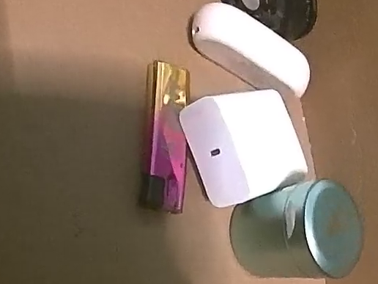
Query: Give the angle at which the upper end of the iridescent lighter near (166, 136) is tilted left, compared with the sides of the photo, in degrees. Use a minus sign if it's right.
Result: -1
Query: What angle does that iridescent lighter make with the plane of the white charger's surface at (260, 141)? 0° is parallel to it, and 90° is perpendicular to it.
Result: 3 degrees
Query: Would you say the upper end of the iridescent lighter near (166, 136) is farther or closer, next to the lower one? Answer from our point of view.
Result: farther
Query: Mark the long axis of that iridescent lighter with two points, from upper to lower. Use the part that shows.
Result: (166, 62) and (162, 210)
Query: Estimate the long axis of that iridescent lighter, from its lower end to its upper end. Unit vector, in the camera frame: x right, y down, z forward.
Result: (0.05, -0.92, 0.39)
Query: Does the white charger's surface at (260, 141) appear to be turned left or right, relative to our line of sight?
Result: right
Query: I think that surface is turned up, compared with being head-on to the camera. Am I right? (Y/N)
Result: Y
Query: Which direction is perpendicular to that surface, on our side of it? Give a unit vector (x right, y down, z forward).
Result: (0.56, -0.25, -0.79)
